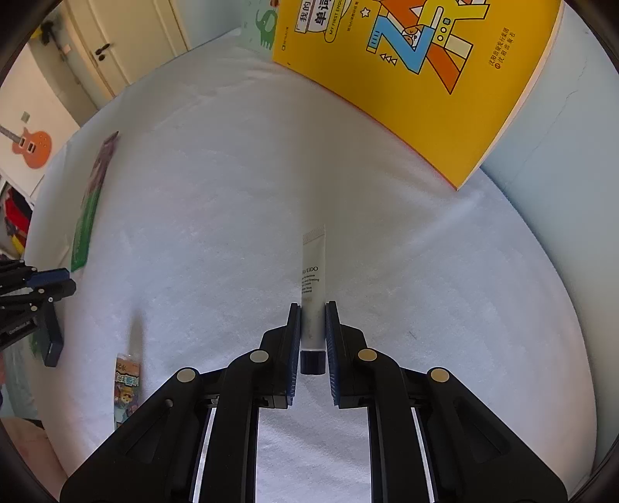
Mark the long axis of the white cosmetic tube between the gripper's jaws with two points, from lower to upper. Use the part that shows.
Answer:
(314, 375) and (313, 226)
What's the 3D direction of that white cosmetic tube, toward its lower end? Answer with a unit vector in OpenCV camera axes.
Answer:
x=0.00, y=0.84, z=-0.55
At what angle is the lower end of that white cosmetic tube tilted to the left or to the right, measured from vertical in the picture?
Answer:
0 degrees
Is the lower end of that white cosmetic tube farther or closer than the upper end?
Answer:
closer
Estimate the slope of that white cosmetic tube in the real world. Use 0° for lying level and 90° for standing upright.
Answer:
11 degrees
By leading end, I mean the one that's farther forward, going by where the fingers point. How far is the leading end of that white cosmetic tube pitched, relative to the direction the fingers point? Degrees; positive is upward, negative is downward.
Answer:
42
